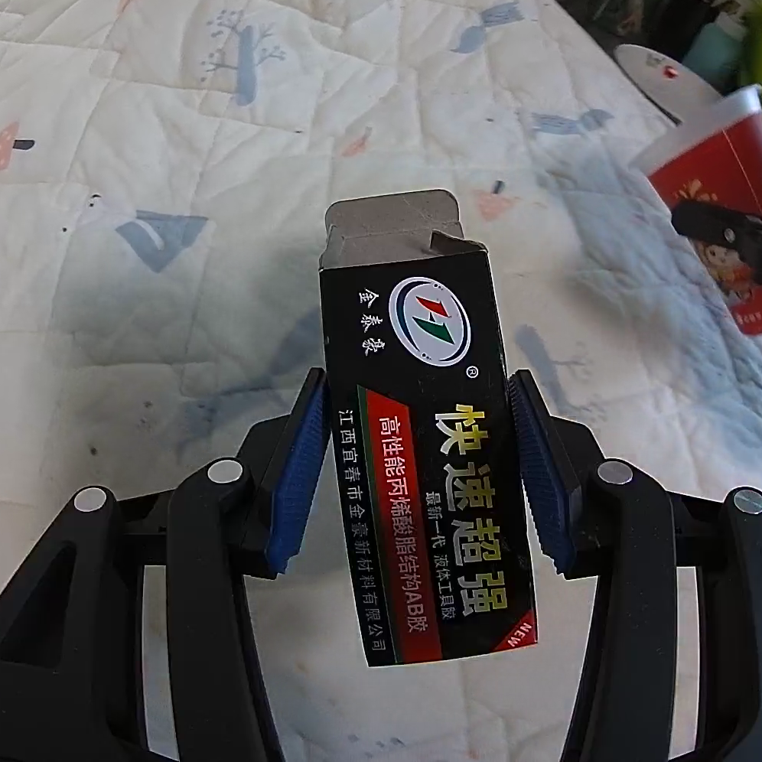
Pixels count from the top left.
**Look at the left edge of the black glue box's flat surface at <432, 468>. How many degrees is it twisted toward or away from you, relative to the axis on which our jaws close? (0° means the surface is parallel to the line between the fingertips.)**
2 degrees toward

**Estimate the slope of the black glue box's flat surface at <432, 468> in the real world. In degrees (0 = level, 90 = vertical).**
19 degrees

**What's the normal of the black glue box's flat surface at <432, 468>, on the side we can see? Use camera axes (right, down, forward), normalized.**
[-0.03, -0.11, -0.99]

